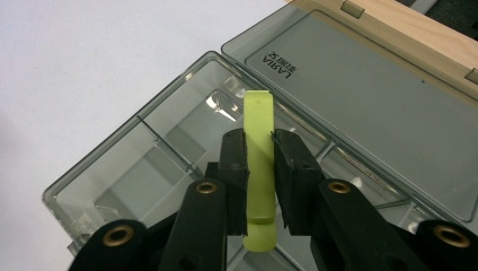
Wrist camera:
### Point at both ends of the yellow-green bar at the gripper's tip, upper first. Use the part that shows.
(x=257, y=90) and (x=263, y=251)

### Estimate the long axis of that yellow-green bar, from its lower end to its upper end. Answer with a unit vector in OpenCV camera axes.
(-0.01, -0.96, 0.26)

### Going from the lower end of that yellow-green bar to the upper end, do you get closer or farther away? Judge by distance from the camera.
Farther away

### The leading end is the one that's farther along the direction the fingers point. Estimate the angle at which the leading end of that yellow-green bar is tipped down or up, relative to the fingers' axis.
57 degrees up

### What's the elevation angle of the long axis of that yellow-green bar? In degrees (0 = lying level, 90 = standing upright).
7 degrees

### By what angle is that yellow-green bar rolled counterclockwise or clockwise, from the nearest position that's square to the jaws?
1 degree counterclockwise

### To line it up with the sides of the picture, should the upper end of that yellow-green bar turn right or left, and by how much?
Turn it 2 degrees right

